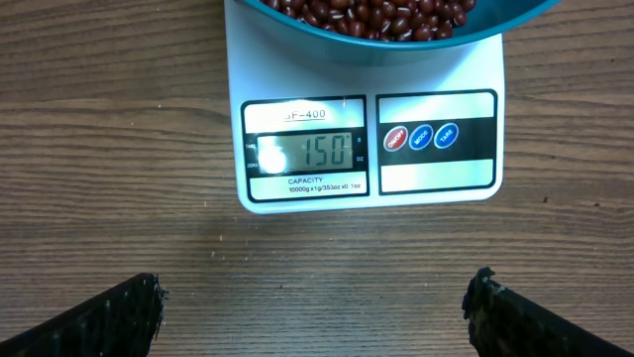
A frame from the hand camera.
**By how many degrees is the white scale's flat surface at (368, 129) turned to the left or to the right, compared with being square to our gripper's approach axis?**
2 degrees right

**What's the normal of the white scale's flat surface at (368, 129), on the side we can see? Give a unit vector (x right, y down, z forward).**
[0.03, 0.11, -0.99]

